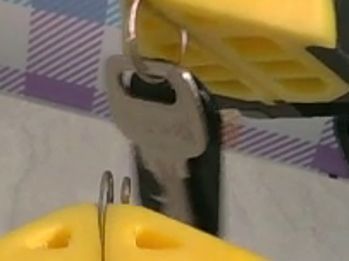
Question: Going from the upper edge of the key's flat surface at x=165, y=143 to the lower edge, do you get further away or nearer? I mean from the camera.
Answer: further away

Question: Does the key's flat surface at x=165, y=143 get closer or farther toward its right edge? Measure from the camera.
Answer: closer

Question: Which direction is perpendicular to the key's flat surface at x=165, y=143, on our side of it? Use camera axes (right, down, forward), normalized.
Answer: x=-0.36, y=0.50, z=-0.79

